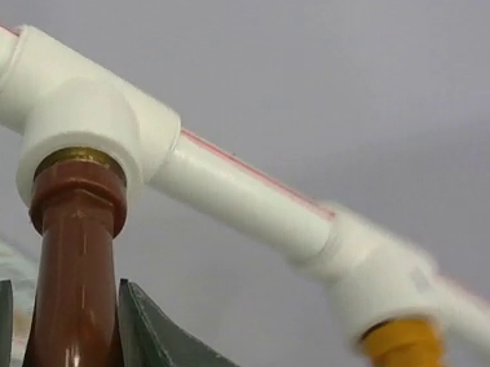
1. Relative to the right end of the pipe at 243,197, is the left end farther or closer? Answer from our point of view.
closer
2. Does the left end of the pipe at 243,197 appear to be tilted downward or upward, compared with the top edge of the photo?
upward
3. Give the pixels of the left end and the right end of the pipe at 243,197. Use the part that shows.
166,155 and 326,242
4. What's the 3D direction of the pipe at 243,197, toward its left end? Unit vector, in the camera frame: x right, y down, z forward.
(-0.72, -0.42, -0.55)
